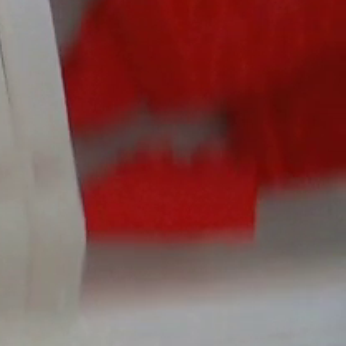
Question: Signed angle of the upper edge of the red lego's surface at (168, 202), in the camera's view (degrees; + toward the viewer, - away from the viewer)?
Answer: -4

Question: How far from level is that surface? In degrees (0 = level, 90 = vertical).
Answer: 2 degrees

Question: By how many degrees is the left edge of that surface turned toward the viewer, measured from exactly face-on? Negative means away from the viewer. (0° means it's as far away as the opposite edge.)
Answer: 22

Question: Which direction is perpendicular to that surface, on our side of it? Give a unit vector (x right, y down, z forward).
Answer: x=0.38, y=-0.11, z=-0.92

